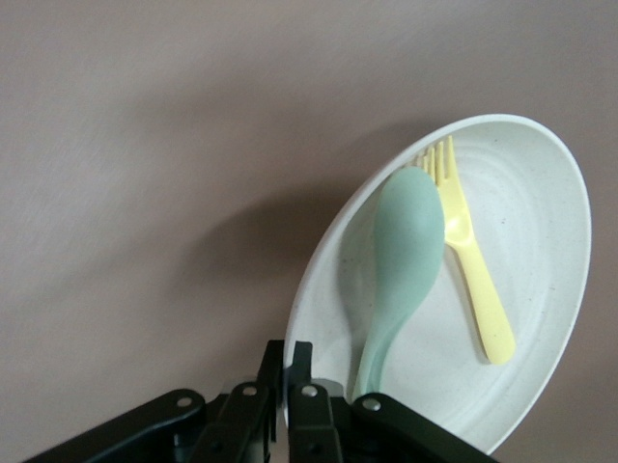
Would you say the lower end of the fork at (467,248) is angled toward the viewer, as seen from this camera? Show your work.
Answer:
Ends: lower (506,363); upper (431,143)
Axis, upper to lower (right, down, forward): x=0.45, y=0.79, z=0.42
Result: No
